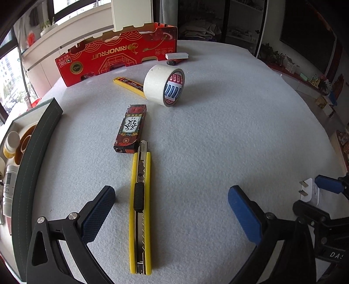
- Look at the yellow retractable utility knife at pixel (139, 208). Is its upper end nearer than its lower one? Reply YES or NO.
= NO
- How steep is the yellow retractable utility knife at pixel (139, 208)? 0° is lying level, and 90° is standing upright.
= 0 deg
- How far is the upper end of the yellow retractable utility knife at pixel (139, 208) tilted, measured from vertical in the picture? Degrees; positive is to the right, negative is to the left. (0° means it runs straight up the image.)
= 1
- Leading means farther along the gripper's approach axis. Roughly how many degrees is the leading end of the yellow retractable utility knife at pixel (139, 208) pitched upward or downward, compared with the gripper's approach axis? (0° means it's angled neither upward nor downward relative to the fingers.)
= upward by 42 deg
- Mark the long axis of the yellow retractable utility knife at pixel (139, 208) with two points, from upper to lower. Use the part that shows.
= (143, 140) and (141, 274)
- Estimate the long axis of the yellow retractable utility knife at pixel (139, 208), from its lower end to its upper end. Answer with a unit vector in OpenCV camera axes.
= [-0.05, -0.82, 0.58]
